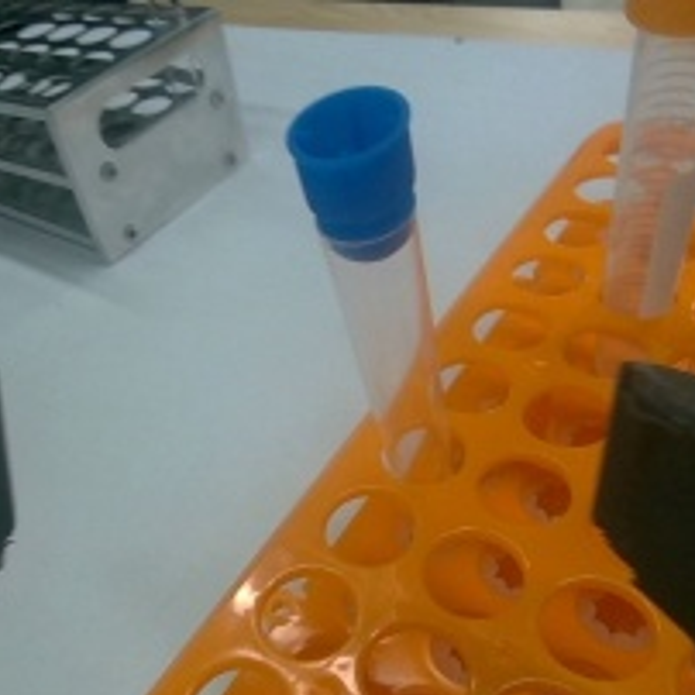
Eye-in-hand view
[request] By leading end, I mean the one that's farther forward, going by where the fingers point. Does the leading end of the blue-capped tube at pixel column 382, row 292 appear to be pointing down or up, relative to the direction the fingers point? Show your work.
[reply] Ends: lower column 424, row 481; upper column 337, row 92
Axis, upper to lower (right, down, forward): [0.19, 0.60, 0.78]
Fingers: [-0.13, -0.23, 0.97]
Result: Down
